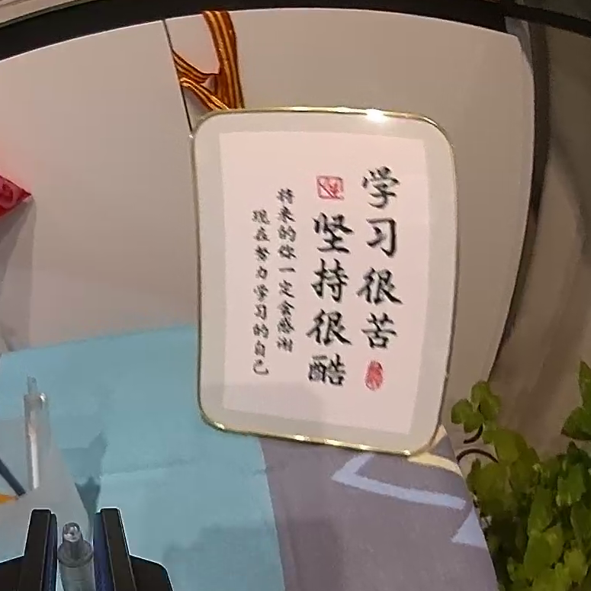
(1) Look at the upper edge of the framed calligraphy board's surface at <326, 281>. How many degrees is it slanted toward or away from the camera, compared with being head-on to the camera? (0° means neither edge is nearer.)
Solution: 5 degrees toward.
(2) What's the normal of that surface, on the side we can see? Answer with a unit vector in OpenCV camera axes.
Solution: (-0.08, 0.11, -0.99)
